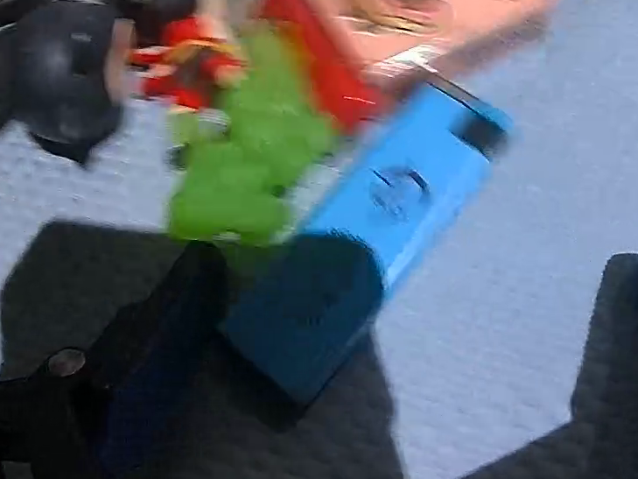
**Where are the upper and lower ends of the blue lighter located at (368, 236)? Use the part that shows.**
(476, 93) and (258, 375)

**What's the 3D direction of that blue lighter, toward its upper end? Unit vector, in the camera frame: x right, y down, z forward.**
x=0.62, y=-0.77, z=0.12

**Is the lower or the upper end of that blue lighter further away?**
The upper end.

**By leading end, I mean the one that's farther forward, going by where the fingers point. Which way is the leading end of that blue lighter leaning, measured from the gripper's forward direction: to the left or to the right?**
To the right.

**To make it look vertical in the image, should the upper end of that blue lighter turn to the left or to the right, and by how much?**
Turn it 38 degrees to the left.

